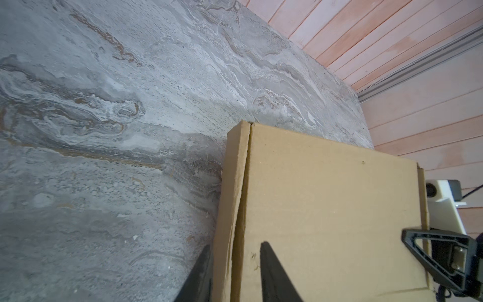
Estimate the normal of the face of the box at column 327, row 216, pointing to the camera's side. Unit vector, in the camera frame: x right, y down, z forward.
x=0.40, y=-0.18, z=-0.90

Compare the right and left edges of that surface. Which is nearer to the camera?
left

